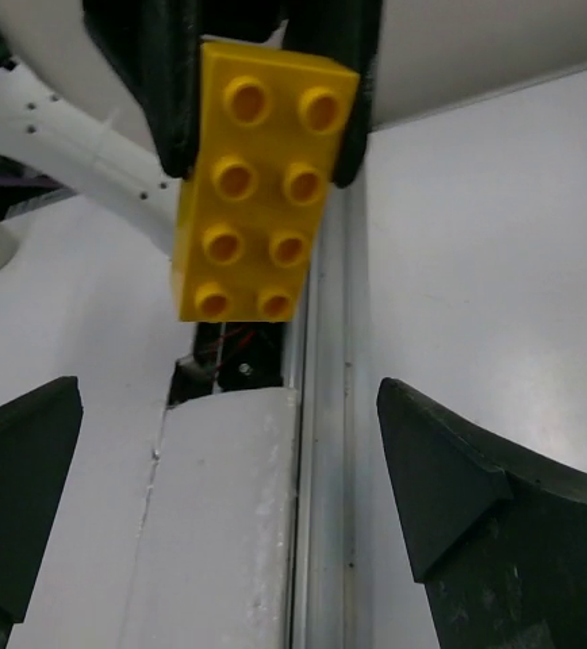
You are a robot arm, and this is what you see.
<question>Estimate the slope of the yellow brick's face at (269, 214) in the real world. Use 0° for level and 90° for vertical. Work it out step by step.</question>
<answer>Normal (right, down, forward): [0.27, 0.54, -0.80]
Up: [-0.36, -0.52, -0.77]
Result: 76 degrees</answer>
